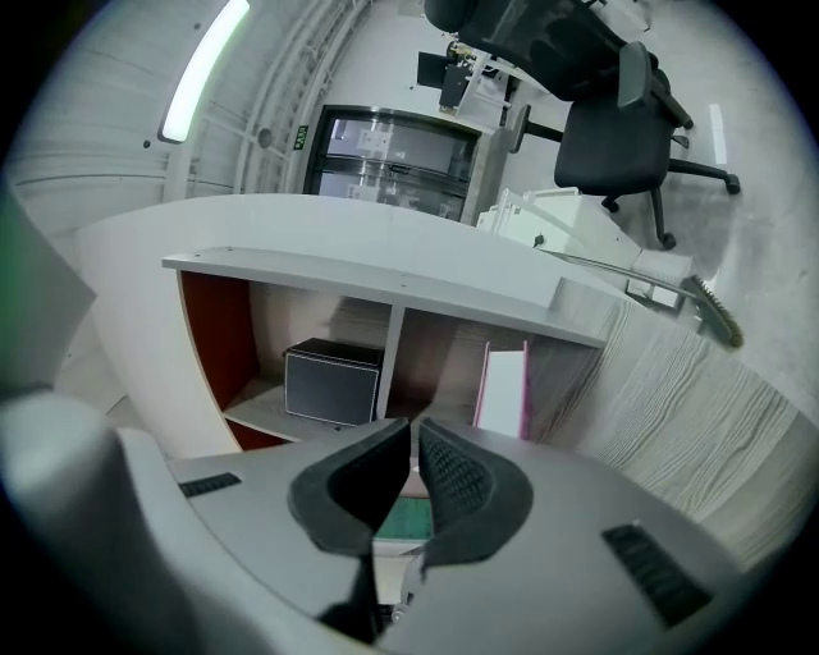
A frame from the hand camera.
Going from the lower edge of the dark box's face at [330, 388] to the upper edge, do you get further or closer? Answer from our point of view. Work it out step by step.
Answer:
Normal (right, down, forward): x=0.06, y=0.14, z=-0.99
Result: Closer.
